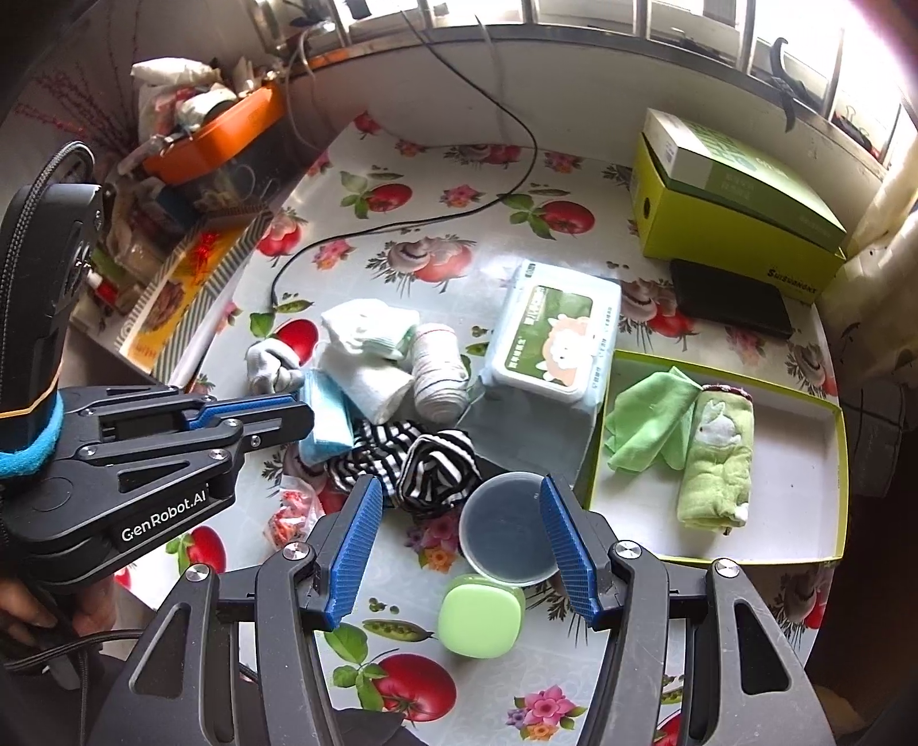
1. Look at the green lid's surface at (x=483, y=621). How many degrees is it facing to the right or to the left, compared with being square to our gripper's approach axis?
11° to the left
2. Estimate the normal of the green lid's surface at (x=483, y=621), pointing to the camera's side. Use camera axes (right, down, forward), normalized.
[-0.14, -0.46, -0.87]
